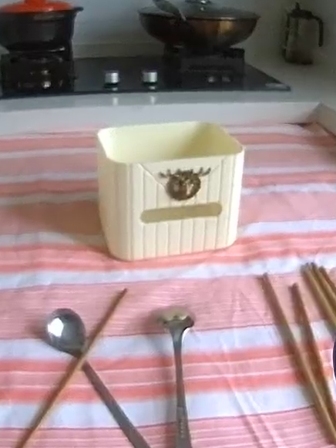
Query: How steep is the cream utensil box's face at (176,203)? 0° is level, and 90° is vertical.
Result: 90°.
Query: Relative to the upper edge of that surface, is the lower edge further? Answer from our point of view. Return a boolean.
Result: True
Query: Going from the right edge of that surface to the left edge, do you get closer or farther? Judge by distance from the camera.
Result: Closer.
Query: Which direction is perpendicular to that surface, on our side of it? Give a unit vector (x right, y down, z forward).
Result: (0.27, 0.49, -0.83)
